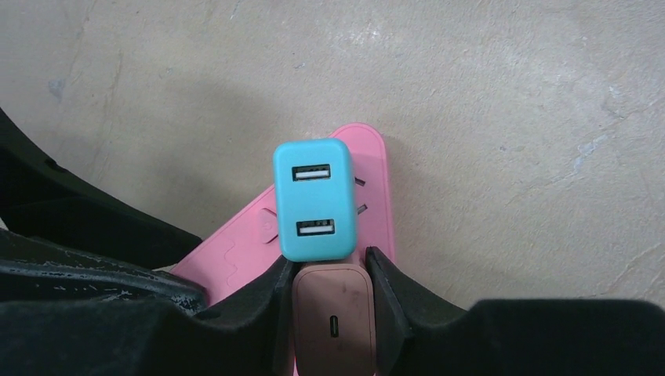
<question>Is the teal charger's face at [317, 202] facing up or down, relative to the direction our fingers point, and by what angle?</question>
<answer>44 deg up</answer>
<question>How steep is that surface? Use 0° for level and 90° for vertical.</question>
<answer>11 deg</answer>
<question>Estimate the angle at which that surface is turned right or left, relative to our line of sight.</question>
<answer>8 deg left</answer>
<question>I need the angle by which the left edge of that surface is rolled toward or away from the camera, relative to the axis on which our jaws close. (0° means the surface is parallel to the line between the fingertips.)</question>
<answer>4 deg away from the camera</answer>
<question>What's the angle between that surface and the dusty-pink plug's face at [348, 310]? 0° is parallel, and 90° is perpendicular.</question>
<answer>6 deg</answer>
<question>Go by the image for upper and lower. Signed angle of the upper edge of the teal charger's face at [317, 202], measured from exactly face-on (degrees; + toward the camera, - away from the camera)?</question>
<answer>4</answer>
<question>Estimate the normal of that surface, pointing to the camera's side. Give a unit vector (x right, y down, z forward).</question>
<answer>[-0.09, 0.02, -1.00]</answer>
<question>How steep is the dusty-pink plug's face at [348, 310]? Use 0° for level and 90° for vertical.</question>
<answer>17 deg</answer>
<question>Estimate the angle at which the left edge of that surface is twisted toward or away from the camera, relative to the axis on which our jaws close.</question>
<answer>1 deg toward the camera</answer>
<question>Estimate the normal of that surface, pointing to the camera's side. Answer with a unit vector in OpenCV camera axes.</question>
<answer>[0.00, -0.04, -1.00]</answer>
